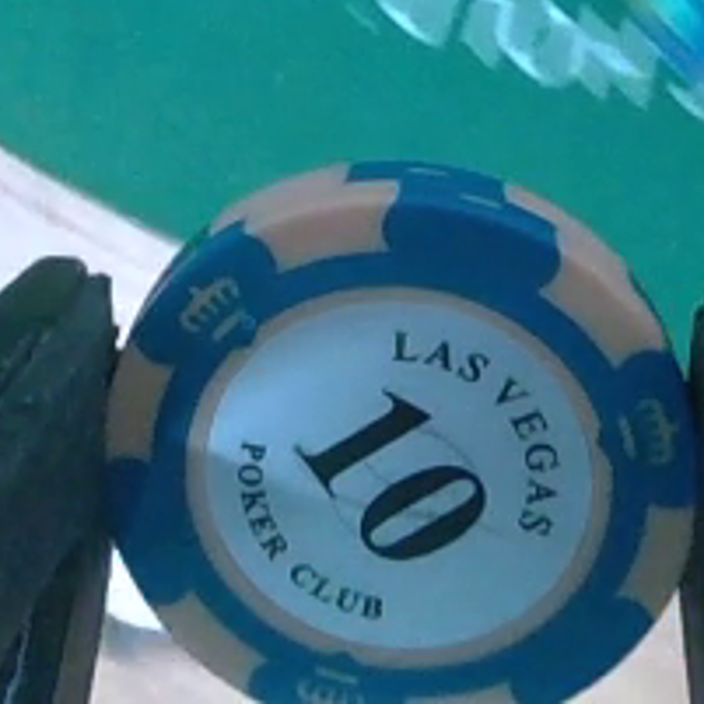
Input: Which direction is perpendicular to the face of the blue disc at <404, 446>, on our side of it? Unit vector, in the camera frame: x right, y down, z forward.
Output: x=-0.09, y=0.48, z=-0.87
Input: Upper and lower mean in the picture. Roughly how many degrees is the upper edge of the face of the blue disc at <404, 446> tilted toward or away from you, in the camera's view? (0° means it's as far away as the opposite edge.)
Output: Toward me by 32°
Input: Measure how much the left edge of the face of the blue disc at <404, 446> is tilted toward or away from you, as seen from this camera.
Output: Away from me by 3°
